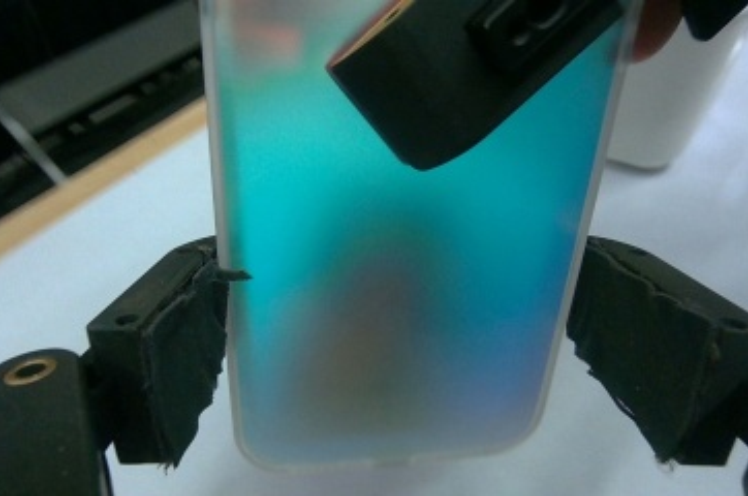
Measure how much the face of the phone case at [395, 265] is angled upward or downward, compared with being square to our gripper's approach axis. Downward by 6 degrees
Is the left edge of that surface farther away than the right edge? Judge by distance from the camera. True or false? False
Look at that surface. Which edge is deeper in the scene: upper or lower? The lower edge
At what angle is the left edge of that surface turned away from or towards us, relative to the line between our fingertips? Towards us by 4 degrees
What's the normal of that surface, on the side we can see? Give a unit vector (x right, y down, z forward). [0.09, 0.41, -0.91]
